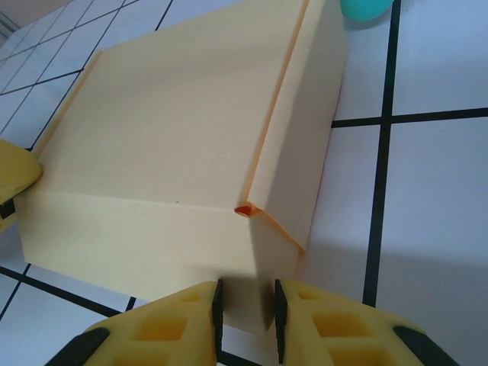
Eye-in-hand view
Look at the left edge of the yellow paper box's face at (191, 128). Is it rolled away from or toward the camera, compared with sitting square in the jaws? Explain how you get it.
Normal (right, down, forward): (-0.46, -0.47, -0.75)
Line between the fingertips: (1.00, -0.02, -0.01)
Result: Away.

